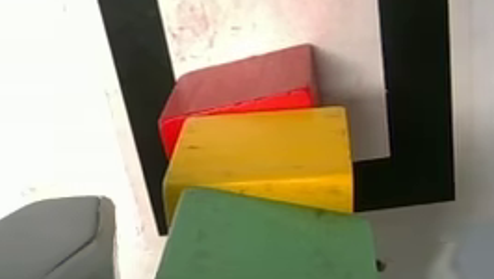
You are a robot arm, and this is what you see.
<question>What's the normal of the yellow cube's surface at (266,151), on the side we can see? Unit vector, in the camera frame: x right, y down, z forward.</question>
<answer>(-0.10, -0.91, -0.40)</answer>
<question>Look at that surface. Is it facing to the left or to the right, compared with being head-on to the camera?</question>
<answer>Left</answer>
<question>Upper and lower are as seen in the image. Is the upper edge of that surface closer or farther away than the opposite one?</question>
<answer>Farther away</answer>
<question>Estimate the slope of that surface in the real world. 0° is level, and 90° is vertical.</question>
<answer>88 deg</answer>
